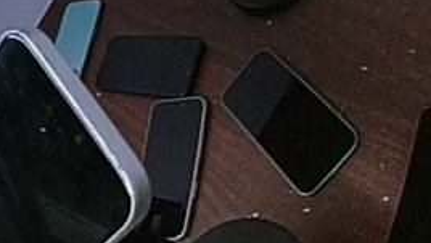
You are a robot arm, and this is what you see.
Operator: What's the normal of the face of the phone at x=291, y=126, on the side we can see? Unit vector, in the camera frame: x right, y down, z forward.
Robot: (-0.48, -0.29, -0.83)
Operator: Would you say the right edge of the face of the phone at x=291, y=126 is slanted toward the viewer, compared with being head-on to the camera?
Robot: yes
